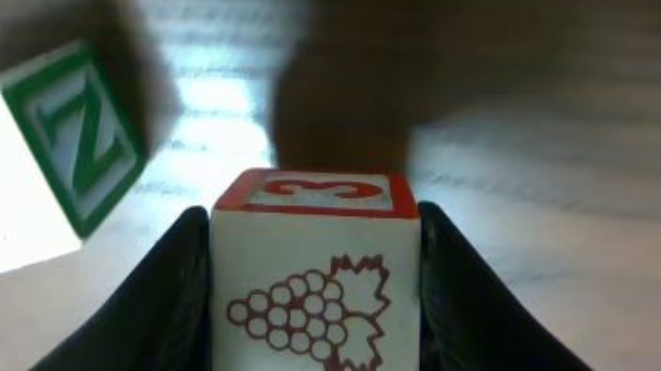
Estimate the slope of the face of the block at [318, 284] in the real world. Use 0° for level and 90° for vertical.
16 degrees.
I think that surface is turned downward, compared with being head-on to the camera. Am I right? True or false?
True.
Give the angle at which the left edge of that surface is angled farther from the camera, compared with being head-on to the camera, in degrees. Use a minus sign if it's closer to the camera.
2
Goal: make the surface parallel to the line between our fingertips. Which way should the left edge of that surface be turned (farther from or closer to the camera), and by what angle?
Turn it 3 degrees closer to the camera.
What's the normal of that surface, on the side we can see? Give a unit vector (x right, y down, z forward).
x=-0.01, y=0.24, z=-0.97
